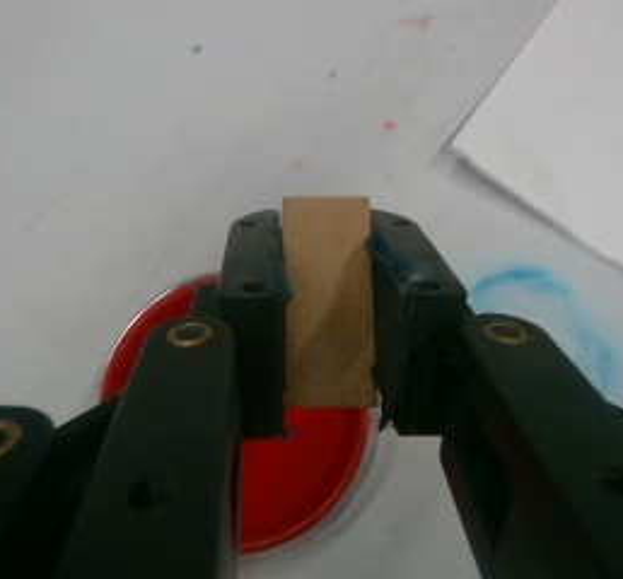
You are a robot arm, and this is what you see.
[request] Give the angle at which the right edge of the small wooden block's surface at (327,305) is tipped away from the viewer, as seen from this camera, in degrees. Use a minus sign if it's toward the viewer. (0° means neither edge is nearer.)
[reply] 4
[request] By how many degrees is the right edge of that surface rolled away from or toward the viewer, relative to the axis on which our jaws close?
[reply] 0°
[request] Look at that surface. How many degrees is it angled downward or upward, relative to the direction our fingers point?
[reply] up by 17°
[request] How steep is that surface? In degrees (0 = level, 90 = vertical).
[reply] 15°
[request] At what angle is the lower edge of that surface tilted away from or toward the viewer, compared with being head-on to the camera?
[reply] away by 2°
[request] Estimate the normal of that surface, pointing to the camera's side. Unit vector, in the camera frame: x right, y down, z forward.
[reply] (0.03, 0.00, -1.00)
